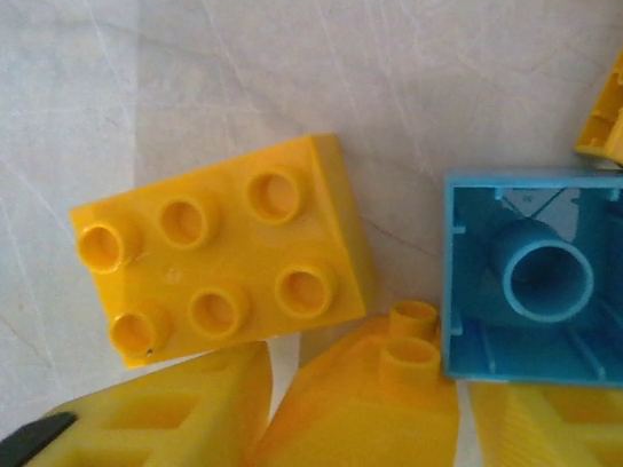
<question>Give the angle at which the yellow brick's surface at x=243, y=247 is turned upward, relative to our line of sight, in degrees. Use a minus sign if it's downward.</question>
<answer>-14</answer>
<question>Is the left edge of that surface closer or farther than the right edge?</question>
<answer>Farther.</answer>
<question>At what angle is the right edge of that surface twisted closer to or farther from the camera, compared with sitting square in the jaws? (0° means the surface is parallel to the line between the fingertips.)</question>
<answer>Closer to the camera by 7°.</answer>
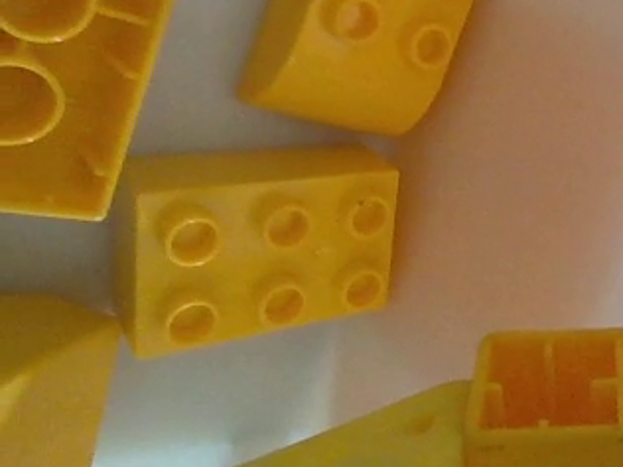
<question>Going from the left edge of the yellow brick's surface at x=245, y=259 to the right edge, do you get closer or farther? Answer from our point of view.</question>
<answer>Farther.</answer>
